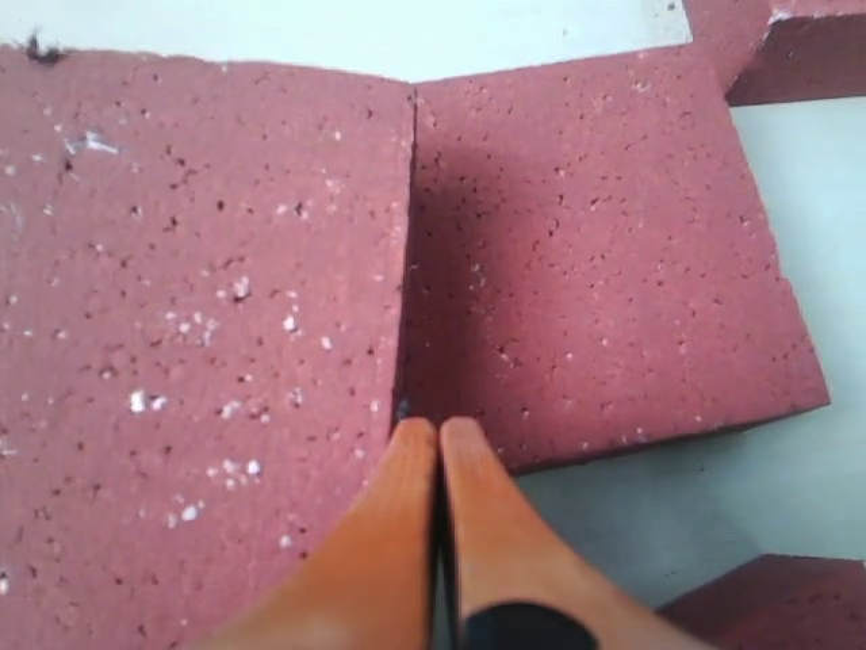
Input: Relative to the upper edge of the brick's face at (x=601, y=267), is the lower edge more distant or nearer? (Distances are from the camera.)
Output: Nearer.
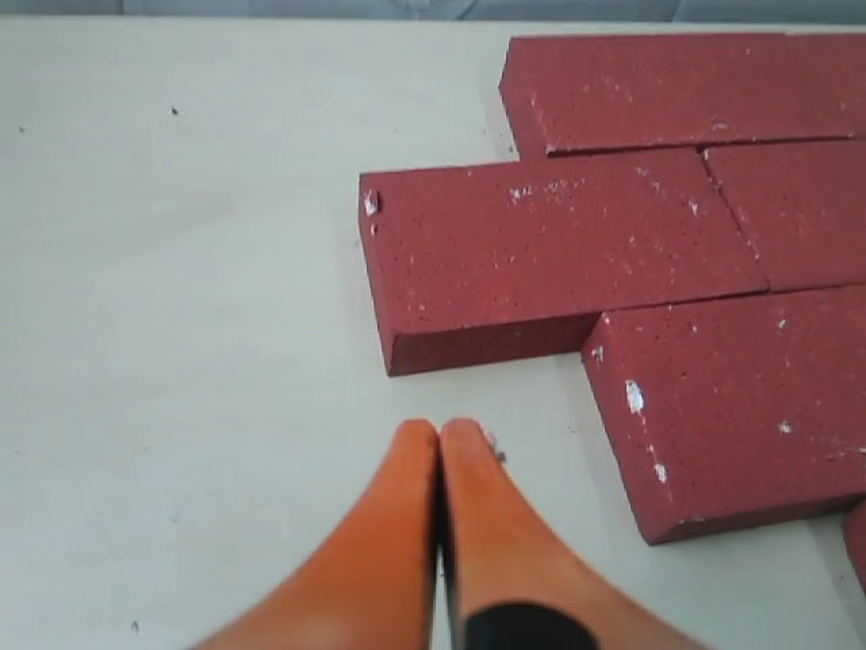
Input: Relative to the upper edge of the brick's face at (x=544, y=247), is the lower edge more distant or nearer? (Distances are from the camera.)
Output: Nearer.
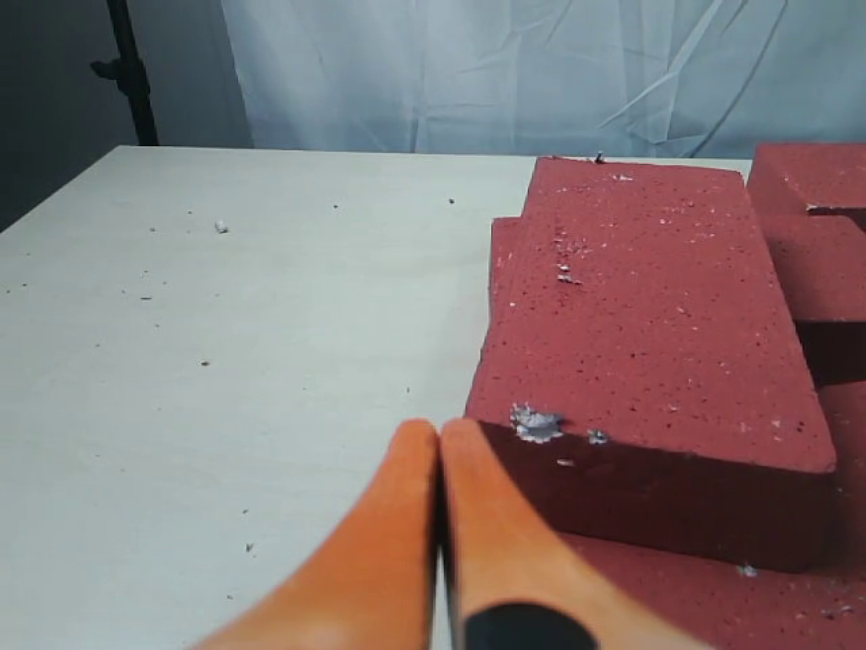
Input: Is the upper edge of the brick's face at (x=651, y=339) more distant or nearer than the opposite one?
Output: More distant.
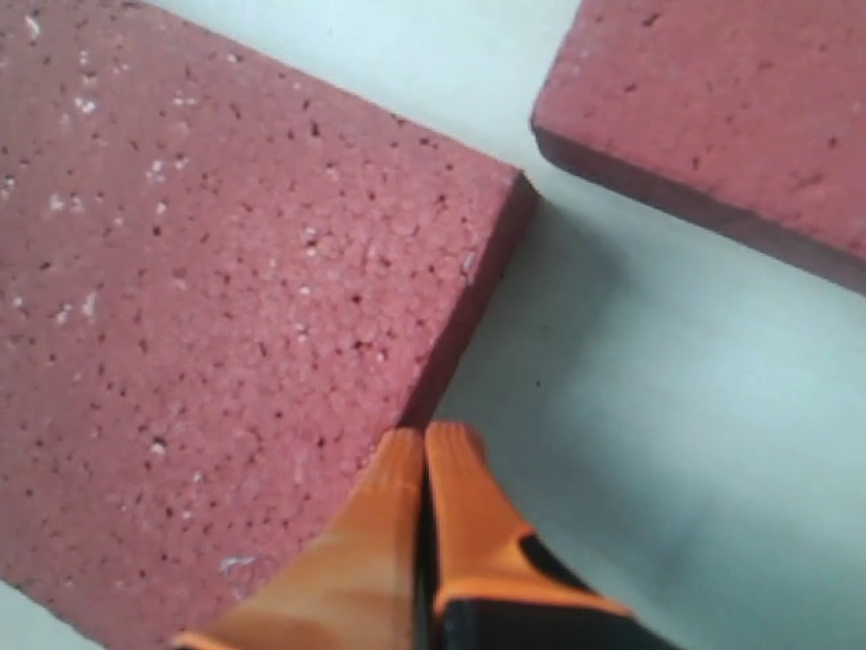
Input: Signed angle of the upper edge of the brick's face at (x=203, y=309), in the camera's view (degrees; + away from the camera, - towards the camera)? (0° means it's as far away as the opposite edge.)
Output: -4
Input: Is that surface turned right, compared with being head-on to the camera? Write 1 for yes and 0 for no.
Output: 0
